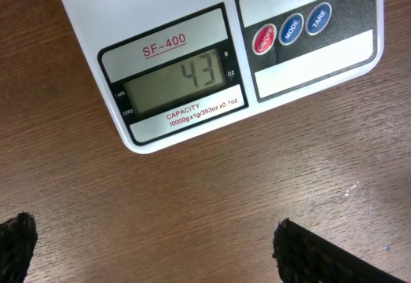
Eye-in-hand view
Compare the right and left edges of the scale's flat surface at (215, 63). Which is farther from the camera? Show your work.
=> Normal (right, down, forward): (0.23, 0.34, -0.91)
Result: the right edge
